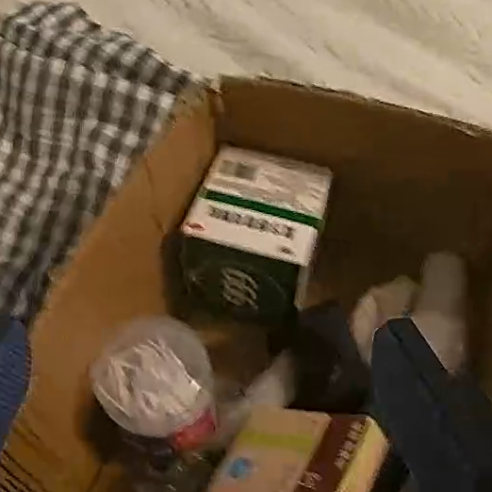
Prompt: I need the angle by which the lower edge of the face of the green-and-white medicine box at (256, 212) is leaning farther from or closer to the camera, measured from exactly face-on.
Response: 38° closer

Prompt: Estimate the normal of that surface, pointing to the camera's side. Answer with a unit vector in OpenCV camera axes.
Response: (0.01, -0.56, -0.82)

